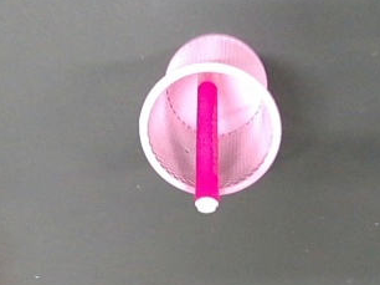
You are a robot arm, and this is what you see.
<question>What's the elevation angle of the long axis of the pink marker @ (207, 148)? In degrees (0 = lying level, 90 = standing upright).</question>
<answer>59°</answer>
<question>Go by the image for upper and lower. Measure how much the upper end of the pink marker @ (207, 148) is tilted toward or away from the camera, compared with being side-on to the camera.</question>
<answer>36° away from the camera</answer>
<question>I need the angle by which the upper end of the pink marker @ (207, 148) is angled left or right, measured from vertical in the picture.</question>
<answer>1° left</answer>
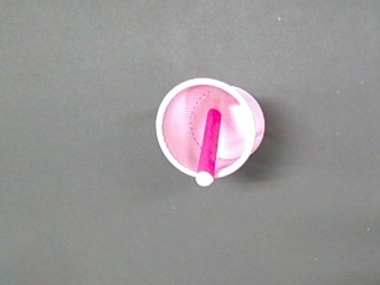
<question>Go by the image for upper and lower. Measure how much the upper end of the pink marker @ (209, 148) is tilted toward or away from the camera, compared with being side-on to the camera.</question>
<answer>48° away from the camera</answer>
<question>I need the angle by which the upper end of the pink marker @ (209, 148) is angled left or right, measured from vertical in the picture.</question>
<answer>9° right</answer>
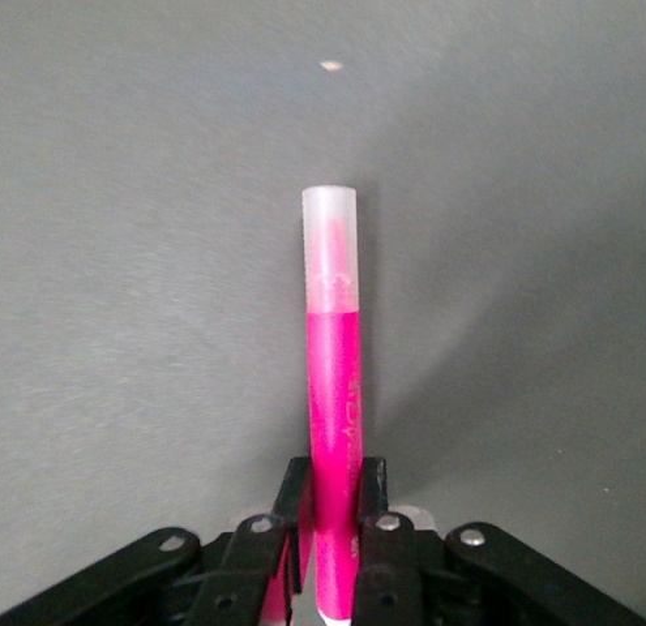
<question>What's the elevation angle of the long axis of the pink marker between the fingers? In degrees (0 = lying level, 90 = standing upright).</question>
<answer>2°</answer>
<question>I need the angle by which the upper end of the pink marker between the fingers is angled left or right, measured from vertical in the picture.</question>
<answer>0°</answer>
